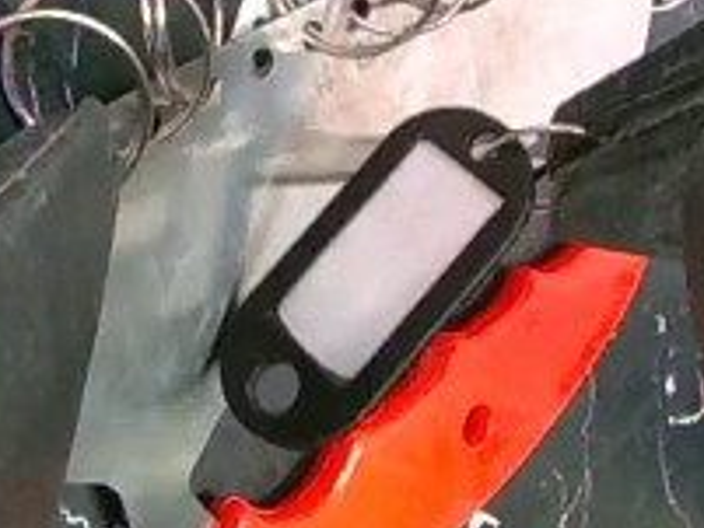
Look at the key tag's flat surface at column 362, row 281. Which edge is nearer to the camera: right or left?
The right edge.
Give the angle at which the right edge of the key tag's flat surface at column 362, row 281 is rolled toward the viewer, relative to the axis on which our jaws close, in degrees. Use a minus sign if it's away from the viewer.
11
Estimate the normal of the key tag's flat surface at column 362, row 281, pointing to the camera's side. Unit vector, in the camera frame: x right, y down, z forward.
(-0.23, 0.03, -0.97)
